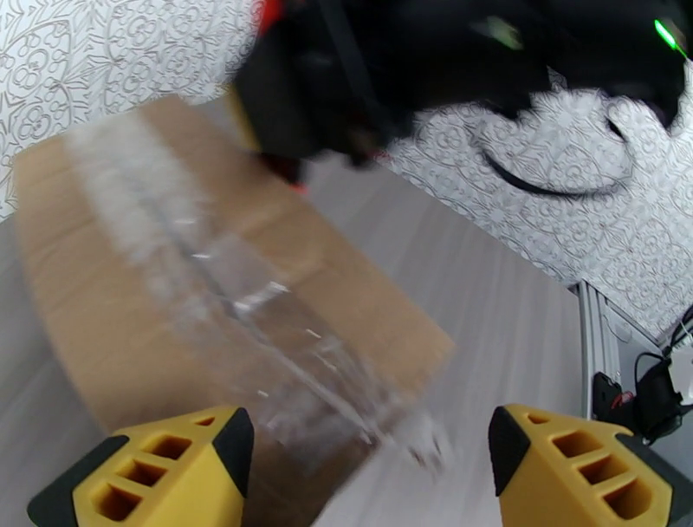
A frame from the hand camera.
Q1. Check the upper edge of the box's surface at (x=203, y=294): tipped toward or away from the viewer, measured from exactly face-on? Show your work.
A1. Normal (right, down, forward): x=0.35, y=-0.61, z=-0.71
Result: away

